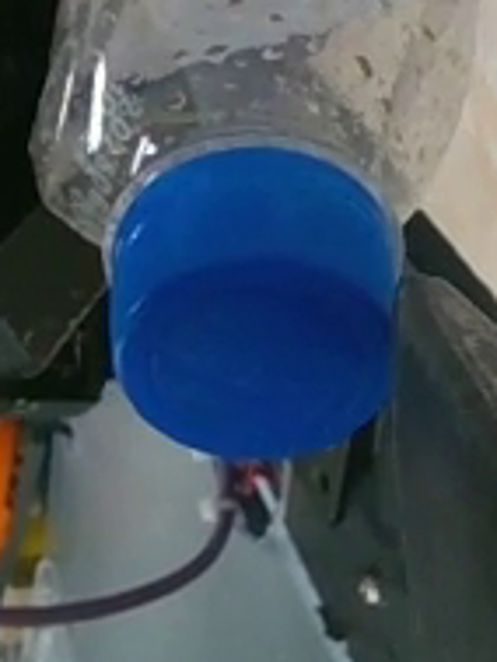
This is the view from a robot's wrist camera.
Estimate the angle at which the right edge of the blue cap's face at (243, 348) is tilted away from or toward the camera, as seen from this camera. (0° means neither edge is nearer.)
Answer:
4° toward the camera
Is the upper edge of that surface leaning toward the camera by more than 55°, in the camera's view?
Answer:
nope
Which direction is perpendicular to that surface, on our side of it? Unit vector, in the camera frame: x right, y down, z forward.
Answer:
x=-0.05, y=0.57, z=-0.82
